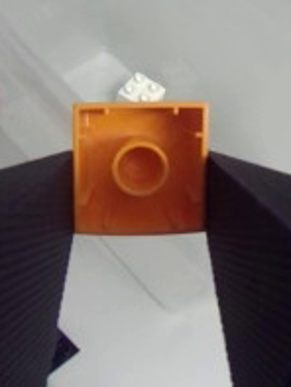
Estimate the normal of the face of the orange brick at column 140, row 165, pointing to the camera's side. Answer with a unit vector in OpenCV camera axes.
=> x=0.04, y=0.17, z=-0.98
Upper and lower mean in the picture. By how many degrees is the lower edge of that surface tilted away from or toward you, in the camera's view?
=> away from me by 6°
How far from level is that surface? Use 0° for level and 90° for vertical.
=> 36°
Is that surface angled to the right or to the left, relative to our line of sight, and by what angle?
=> to the right by 2°
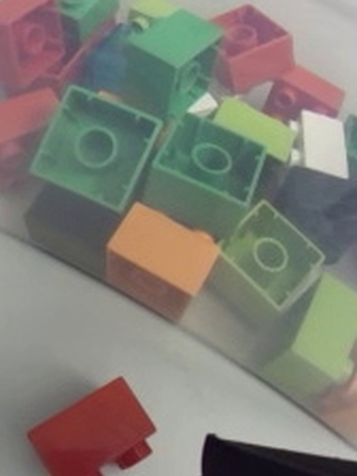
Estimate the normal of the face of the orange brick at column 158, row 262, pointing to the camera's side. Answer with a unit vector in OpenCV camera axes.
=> x=-0.46, y=0.78, z=-0.43
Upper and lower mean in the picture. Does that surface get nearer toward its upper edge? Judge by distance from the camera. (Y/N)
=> Y
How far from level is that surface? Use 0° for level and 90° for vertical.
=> 84°
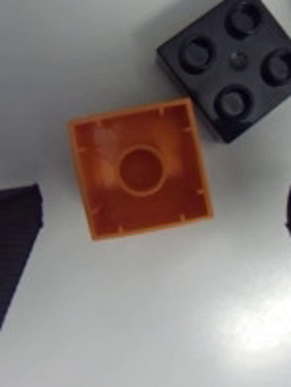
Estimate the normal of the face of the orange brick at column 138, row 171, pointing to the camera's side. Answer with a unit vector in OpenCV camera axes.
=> x=-0.14, y=0.08, z=-0.99
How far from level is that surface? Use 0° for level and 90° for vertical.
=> 8°
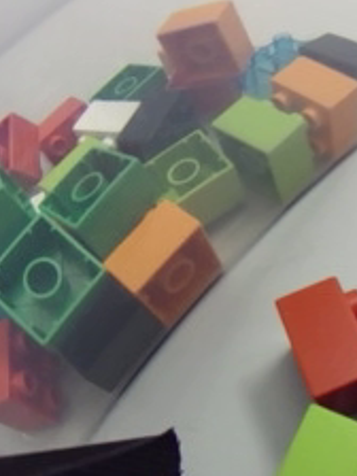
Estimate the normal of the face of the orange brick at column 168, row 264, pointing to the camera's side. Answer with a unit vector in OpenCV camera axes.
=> x=0.64, y=0.50, z=-0.59
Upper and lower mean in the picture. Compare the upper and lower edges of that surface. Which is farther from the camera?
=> the lower edge
